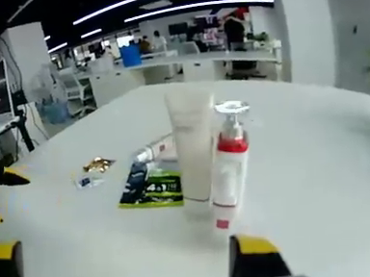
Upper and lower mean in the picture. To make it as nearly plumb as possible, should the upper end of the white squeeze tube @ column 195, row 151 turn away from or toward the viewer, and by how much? turn it toward the viewer by 3 degrees
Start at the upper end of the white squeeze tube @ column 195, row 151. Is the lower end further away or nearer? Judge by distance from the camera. further away
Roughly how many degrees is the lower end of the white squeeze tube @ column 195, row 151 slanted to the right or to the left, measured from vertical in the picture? right by 3 degrees
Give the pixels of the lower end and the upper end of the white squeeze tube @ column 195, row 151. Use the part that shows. column 195, row 216 and column 189, row 87
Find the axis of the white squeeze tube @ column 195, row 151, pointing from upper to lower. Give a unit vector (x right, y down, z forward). [0.08, 0.91, 0.40]
